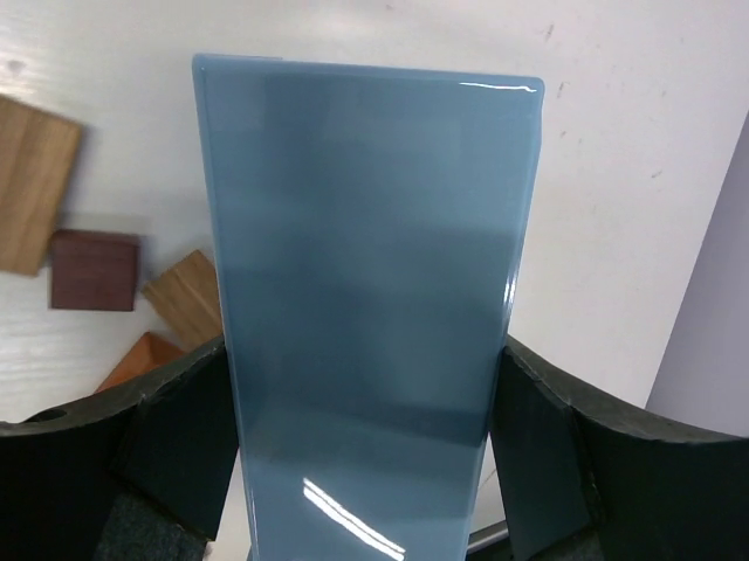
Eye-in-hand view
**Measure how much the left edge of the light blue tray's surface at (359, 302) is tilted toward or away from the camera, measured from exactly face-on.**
away from the camera by 2 degrees

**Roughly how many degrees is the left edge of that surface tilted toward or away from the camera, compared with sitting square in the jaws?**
toward the camera by 1 degree

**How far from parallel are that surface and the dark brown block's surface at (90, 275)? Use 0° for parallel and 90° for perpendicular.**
30 degrees

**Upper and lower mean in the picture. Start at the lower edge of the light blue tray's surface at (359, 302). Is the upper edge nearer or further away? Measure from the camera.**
nearer

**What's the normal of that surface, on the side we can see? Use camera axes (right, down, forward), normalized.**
x=0.00, y=0.42, z=-0.91

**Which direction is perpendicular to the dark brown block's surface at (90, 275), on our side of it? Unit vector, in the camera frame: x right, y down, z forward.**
x=0.50, y=0.29, z=-0.82

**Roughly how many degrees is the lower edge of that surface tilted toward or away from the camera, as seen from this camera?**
away from the camera by 16 degrees

